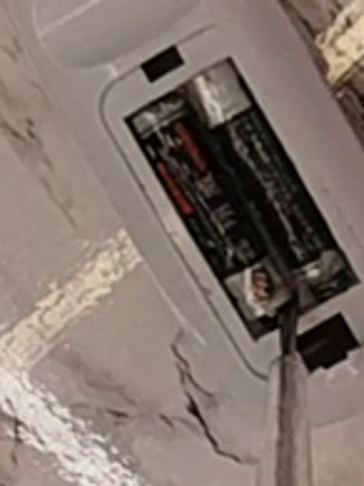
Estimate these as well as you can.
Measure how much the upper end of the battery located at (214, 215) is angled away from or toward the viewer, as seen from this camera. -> 5° toward the viewer
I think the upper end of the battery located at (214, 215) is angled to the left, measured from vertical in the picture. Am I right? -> Yep
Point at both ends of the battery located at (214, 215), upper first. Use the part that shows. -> (149, 105) and (279, 324)
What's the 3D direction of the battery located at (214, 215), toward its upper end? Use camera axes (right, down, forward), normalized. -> (-0.51, -0.85, -0.09)
